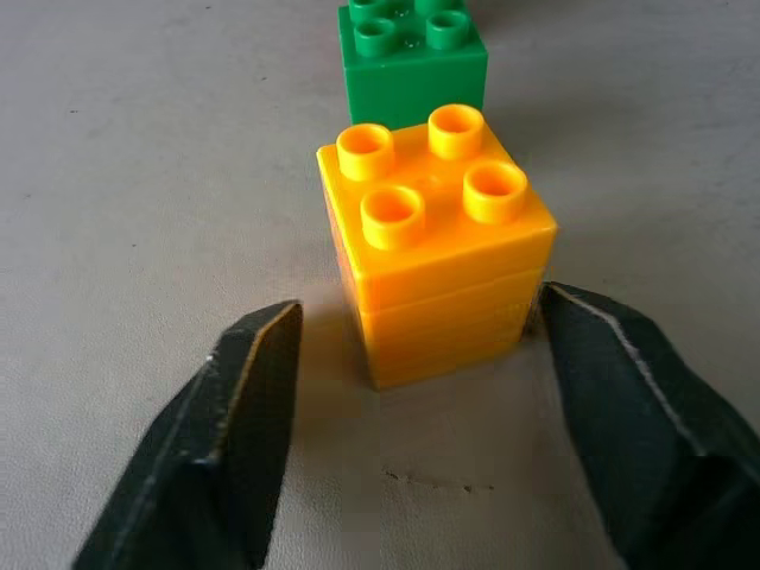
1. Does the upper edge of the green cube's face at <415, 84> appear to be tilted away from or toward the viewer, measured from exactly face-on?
toward
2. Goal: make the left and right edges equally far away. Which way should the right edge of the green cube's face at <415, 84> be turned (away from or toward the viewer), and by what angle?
turn it 7° toward the viewer
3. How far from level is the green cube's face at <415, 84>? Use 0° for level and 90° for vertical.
84°
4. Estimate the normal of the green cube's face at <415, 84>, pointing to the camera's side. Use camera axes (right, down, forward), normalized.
[0.06, 0.73, -0.68]
